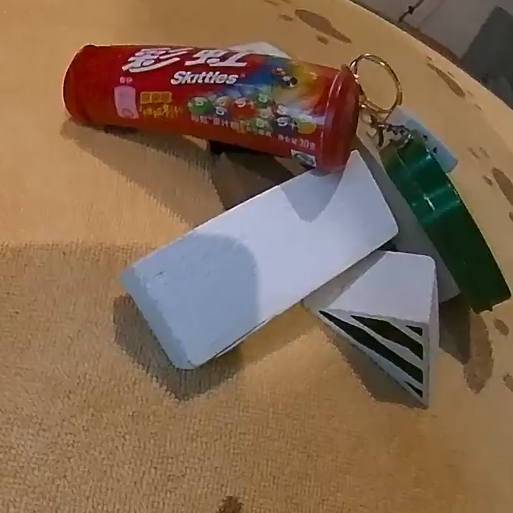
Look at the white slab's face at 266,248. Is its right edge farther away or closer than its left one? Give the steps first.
Normal (right, down, forward): [0.53, -0.20, -0.82]
Result: Farther away.
